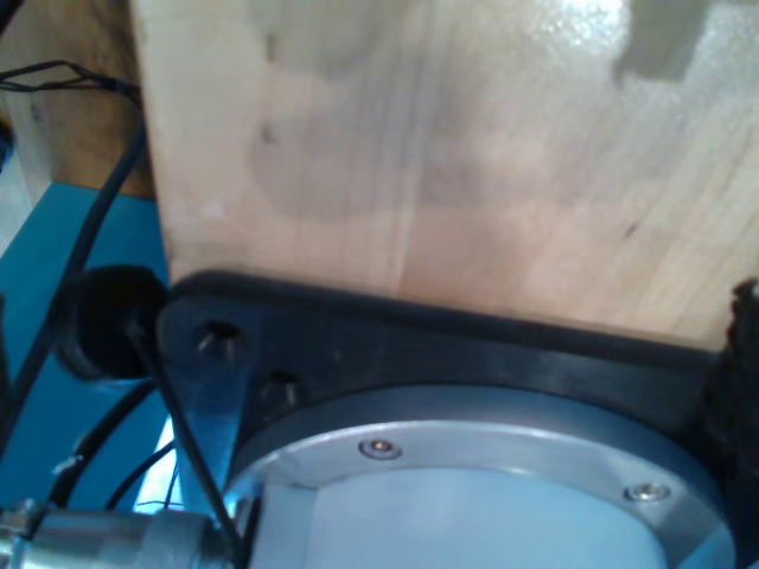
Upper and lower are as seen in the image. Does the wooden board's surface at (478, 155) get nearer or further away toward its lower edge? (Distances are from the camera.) further away
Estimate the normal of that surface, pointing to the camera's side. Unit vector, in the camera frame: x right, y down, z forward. (-0.10, 0.71, -0.70)
